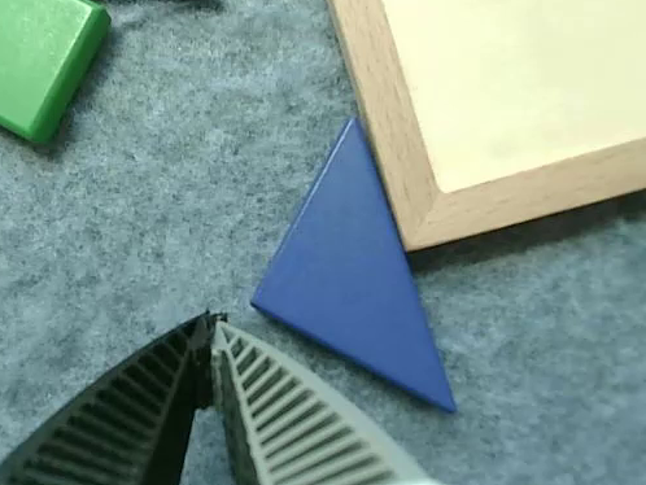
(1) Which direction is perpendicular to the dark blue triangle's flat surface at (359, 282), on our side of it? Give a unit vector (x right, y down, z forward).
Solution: [0.00, -0.08, -1.00]
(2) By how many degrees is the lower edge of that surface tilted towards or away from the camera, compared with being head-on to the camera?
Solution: towards the camera by 1 degree
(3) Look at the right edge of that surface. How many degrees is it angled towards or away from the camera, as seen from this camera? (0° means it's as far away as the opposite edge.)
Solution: away from the camera by 3 degrees
